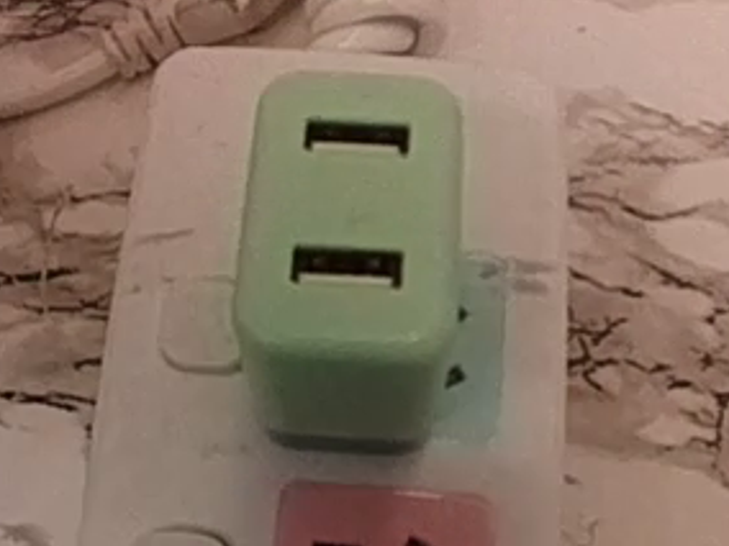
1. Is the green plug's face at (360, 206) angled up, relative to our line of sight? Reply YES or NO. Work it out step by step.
Normal (right, down, forward): x=0.01, y=-0.43, z=-0.90
Result: YES
